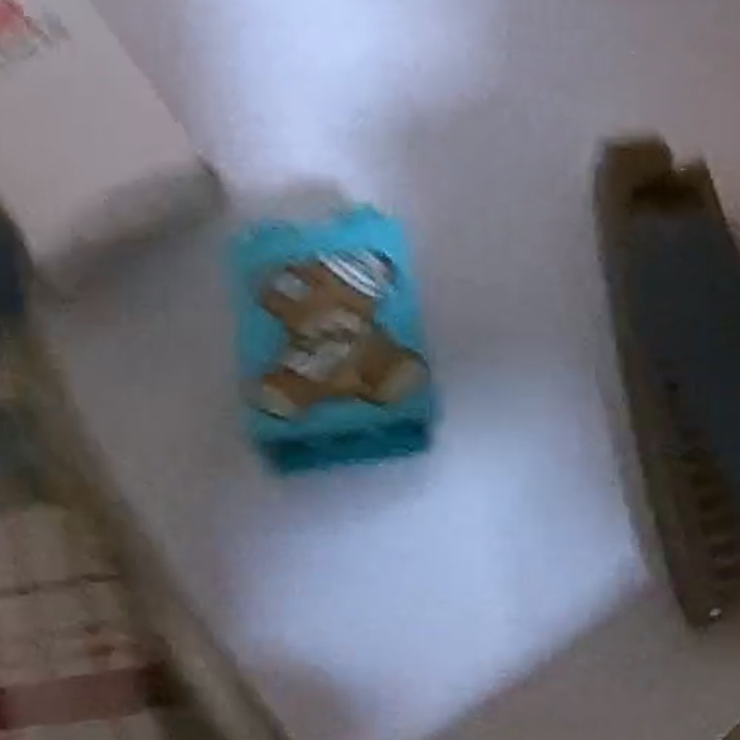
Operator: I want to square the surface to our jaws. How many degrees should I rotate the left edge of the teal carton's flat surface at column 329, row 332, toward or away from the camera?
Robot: turn it 4 degrees toward the camera
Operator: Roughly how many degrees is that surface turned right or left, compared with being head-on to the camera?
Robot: 3 degrees left
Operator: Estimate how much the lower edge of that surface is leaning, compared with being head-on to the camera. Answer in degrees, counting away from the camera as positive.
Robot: -20
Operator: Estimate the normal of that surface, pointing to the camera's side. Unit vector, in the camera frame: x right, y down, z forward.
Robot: (-0.01, -0.30, -0.95)
